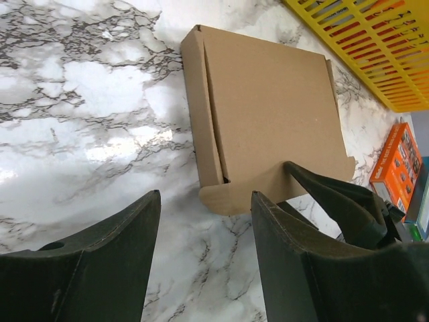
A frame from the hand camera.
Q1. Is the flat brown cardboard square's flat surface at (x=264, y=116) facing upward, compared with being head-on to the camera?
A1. Yes.

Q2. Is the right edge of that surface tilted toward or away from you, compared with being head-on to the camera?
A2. Away from me.

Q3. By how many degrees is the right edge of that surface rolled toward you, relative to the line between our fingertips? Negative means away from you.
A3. -35

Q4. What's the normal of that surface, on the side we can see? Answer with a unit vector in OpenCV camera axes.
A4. x=0.56, y=-0.13, z=-0.82

